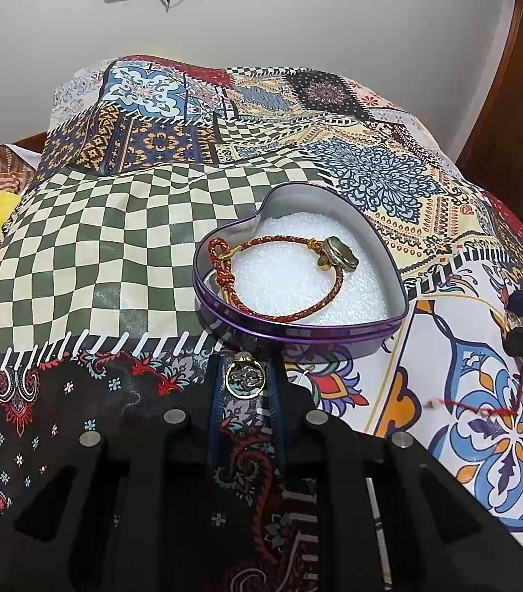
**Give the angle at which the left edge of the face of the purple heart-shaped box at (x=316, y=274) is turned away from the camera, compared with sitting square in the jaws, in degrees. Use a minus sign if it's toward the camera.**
6

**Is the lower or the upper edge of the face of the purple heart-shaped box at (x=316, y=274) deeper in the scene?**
upper

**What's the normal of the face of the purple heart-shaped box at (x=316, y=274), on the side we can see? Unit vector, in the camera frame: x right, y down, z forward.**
x=-0.05, y=-0.57, z=-0.82

